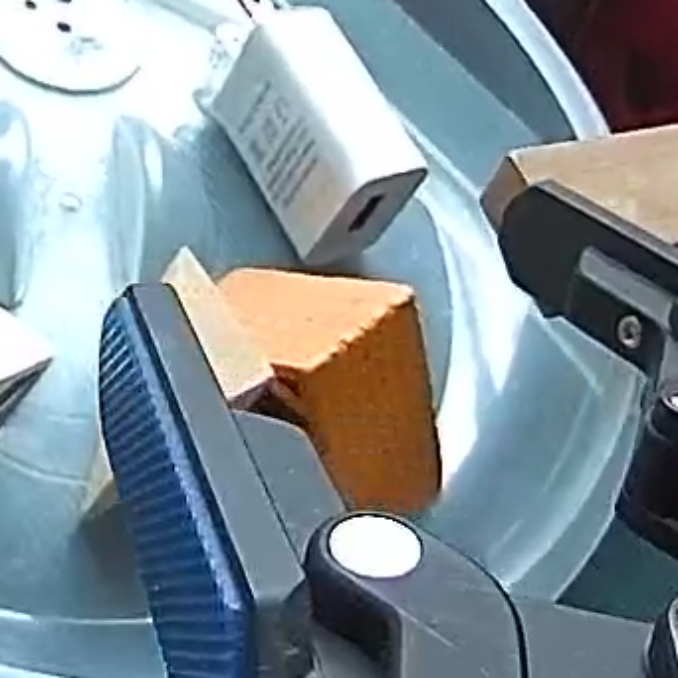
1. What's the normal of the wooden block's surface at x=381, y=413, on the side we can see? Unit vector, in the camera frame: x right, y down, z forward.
(0.76, 0.12, -0.64)
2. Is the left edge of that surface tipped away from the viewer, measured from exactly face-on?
No.
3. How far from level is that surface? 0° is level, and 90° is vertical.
43 deg.
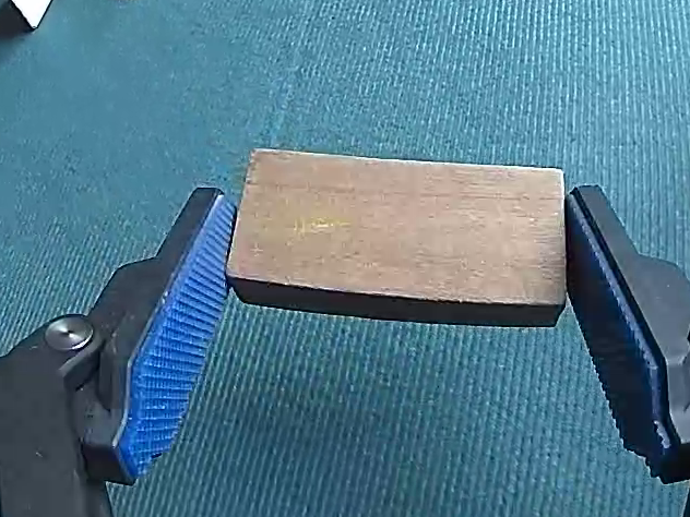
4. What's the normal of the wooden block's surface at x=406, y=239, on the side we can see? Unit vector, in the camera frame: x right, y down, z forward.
(-0.11, -0.35, -0.93)
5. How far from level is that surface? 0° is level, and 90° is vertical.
10 deg.
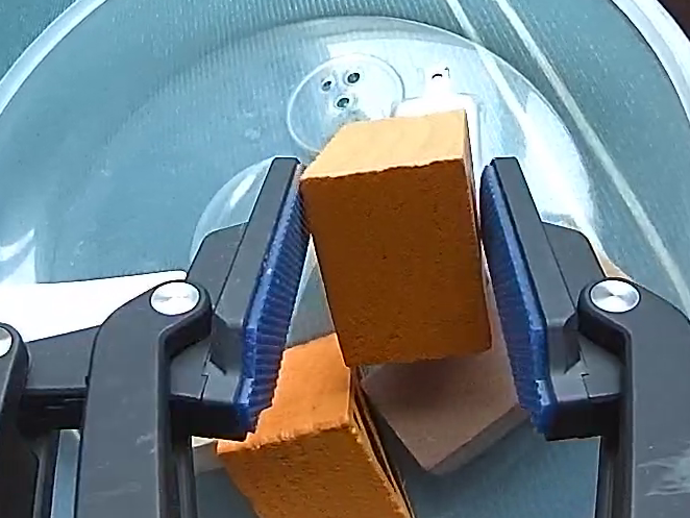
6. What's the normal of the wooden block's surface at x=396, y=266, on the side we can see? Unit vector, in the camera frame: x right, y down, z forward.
(-0.14, 0.41, -0.90)
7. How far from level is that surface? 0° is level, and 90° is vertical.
46 deg.
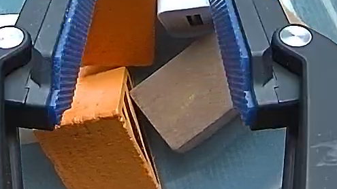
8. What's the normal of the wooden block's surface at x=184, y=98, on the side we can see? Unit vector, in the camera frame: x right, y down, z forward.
(-0.20, -0.16, -0.97)
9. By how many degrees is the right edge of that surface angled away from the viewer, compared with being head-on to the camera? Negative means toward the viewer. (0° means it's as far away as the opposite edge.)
-10
